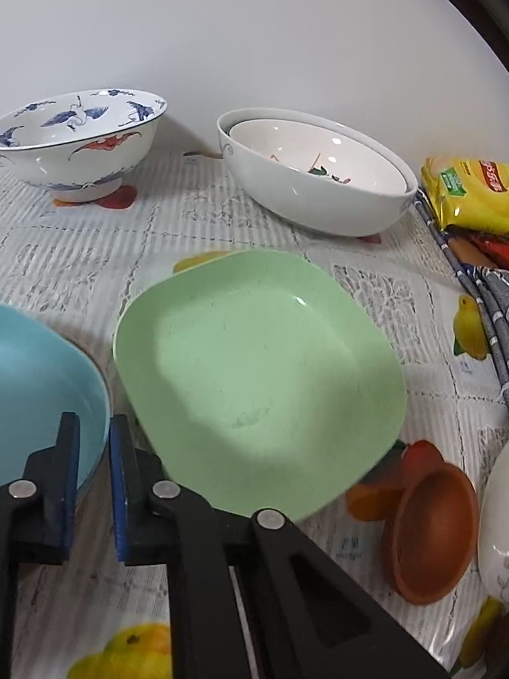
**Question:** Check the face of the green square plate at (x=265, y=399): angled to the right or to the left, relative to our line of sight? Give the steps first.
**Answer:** Normal (right, down, forward): (0.21, -0.58, -0.79)
Result: right

